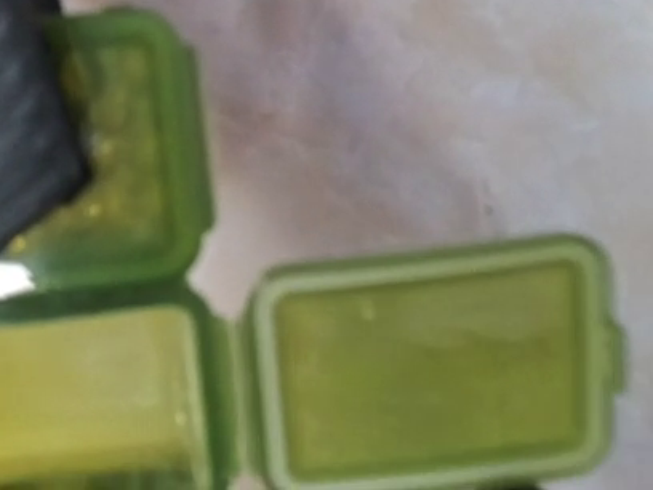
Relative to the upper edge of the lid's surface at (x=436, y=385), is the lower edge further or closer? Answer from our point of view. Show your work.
Normal (right, down, forward): (0.10, 0.18, -0.98)
Result: Further
